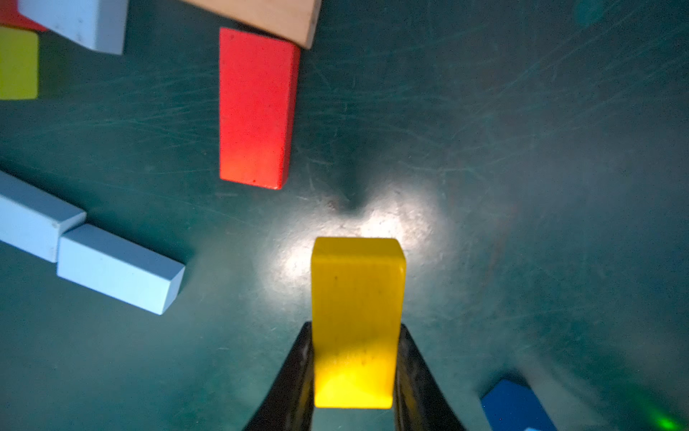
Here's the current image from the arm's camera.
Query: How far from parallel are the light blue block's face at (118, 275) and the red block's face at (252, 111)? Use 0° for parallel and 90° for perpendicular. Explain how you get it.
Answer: Normal (right, down, forward): x=-0.01, y=0.39, z=-0.92
Other normal: x=0.01, y=0.37, z=-0.93
Result: 1°
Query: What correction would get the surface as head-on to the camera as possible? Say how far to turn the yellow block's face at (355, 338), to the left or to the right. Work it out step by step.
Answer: Normal (right, down, forward): x=0.05, y=0.30, z=-0.95
Result: turn it left by 6°
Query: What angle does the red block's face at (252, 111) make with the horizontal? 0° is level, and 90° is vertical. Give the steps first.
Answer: Normal (right, down, forward): x=0.01, y=0.37, z=-0.93
Up: x=0.00, y=0.38, z=-0.93
Result: 1°
